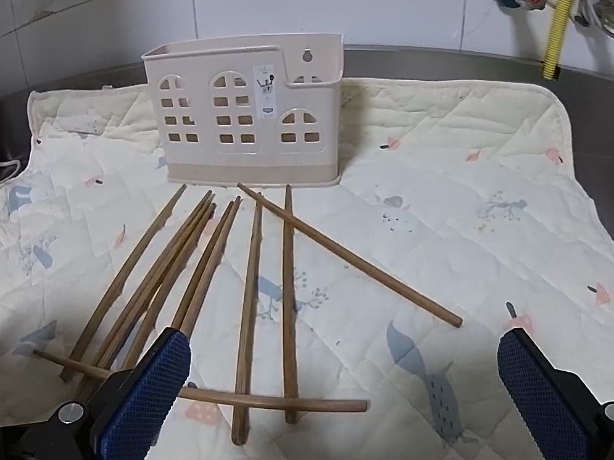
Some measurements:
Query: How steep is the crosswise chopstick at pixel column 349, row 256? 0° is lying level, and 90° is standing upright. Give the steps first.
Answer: Ends: right column 460, row 325; left column 238, row 185
Axis, left to right (right, down, forward): [0.71, 0.45, -0.55]
Up: [-0.06, -0.77, -0.64]
Result: 3°
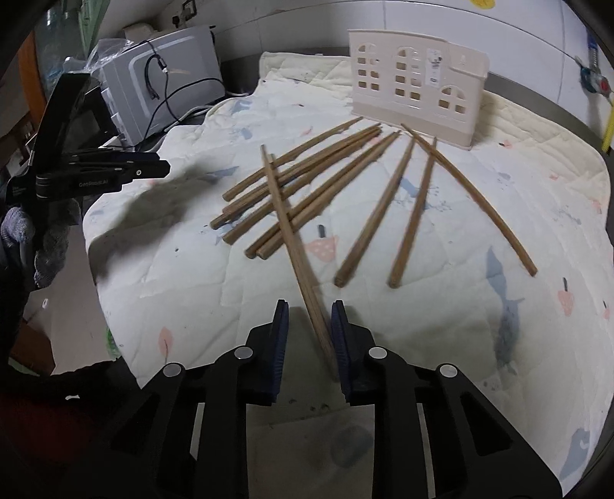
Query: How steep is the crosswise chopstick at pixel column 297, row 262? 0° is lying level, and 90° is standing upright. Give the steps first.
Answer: Ends: lower column 337, row 377; upper column 260, row 145
Axis, upper to lower (right, down, forward): [0.28, 0.73, -0.63]
Up: [-0.11, -0.63, -0.77]
Result: 0°
